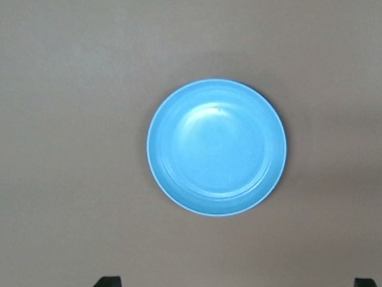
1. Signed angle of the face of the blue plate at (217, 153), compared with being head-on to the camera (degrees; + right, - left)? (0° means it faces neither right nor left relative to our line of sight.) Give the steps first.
Normal (right, down, forward): [-0.15, 0.16, -0.98]
Result: -5
